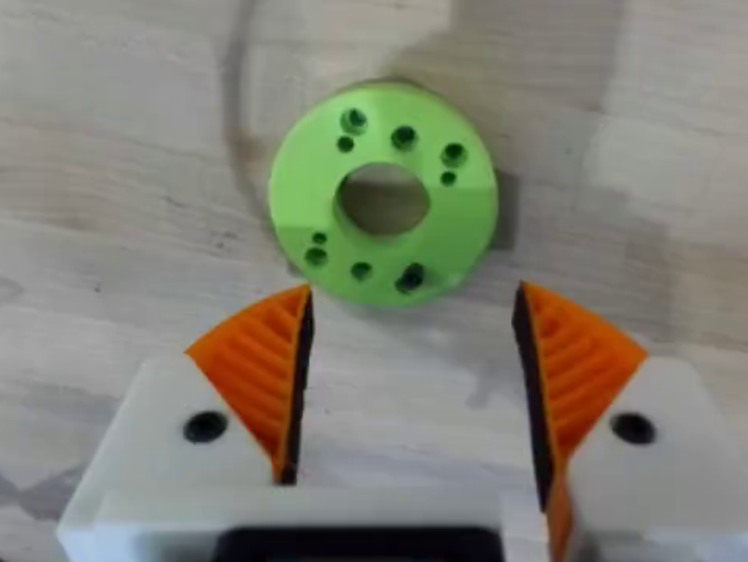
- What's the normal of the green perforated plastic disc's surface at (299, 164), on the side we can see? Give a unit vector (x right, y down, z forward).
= [-0.10, 0.46, -0.88]
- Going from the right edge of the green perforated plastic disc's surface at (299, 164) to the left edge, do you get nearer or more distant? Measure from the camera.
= More distant.
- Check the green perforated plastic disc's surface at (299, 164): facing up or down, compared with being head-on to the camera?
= Down.
